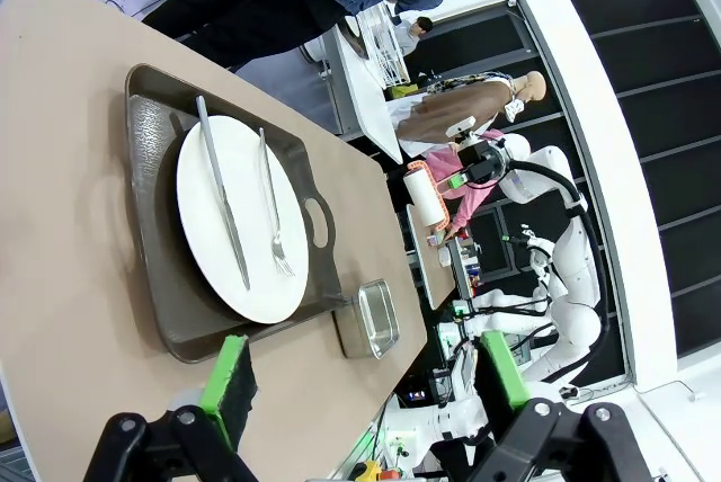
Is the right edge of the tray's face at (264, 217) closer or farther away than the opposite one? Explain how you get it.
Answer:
Normal (right, down, forward): (0.88, -0.26, -0.40)
Result: farther away
